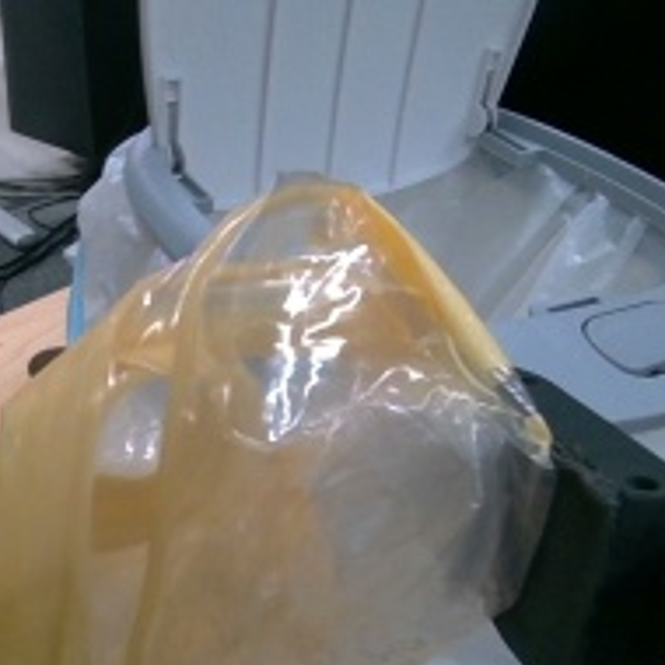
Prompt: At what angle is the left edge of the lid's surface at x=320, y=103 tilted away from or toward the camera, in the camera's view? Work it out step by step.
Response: Normal (right, down, forward): x=0.57, y=0.45, z=-0.69
Result: toward by 35°

